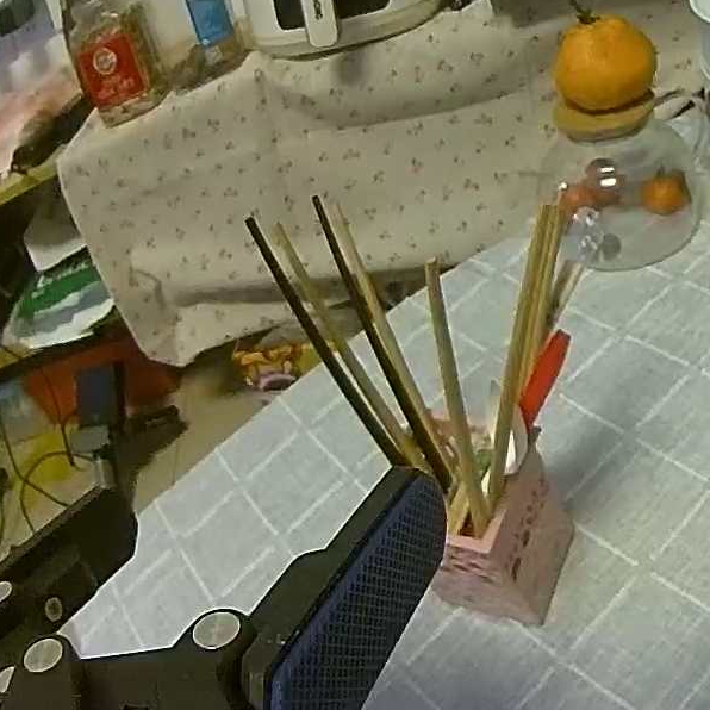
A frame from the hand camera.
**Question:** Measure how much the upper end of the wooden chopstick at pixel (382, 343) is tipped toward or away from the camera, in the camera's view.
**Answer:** Toward by 6 degrees

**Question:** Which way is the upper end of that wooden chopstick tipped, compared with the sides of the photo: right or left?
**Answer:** Left

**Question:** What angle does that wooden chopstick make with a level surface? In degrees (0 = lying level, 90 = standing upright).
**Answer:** 57 degrees

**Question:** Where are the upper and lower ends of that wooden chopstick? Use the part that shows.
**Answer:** (324, 191) and (452, 490)

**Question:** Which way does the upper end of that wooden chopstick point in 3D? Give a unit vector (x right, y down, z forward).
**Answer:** x=-0.41, y=-0.91, z=-0.09

